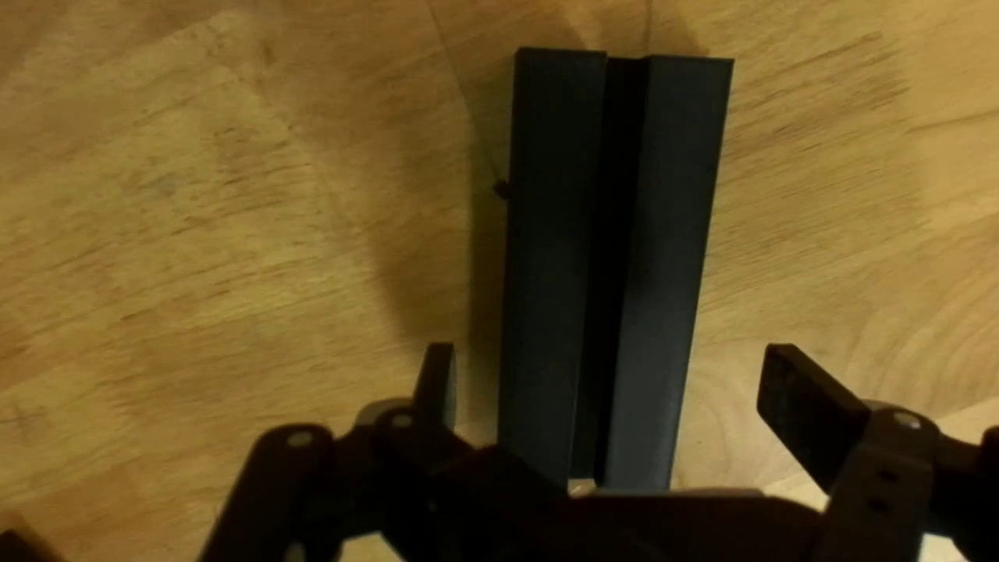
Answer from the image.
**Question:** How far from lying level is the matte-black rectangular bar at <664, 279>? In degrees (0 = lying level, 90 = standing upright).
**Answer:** 2 deg

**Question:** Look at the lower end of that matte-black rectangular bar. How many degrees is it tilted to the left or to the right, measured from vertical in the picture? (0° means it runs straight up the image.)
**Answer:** 7 deg left

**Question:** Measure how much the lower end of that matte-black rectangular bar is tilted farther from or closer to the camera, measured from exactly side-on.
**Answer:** 20 deg farther

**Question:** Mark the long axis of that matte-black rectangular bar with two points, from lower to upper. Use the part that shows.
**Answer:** <638, 494> and <691, 56>

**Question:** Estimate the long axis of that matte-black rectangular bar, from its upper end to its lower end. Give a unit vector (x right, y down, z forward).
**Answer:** x=-0.02, y=0.95, z=0.32

